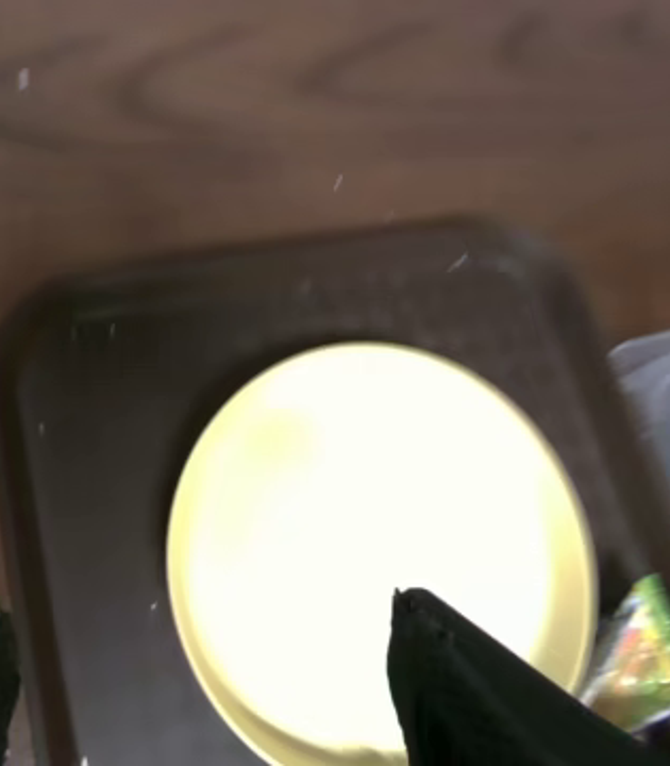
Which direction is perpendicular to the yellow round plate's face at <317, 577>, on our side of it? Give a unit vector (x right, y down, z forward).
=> x=0.33, y=-0.27, z=-0.90
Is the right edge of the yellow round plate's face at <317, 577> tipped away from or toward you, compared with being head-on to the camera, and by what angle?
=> away by 18 degrees
